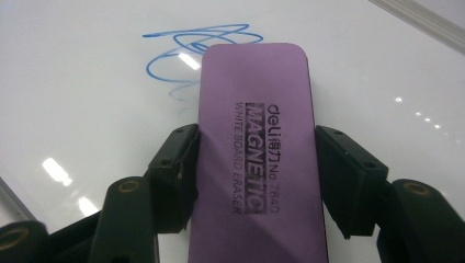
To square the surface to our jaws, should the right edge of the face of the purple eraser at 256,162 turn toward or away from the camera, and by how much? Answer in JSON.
{"turn": "away", "degrees": 3}
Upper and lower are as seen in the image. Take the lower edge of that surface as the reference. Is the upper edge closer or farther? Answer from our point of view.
farther
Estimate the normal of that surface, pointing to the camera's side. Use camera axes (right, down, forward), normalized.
x=-0.05, y=-0.29, z=-0.95
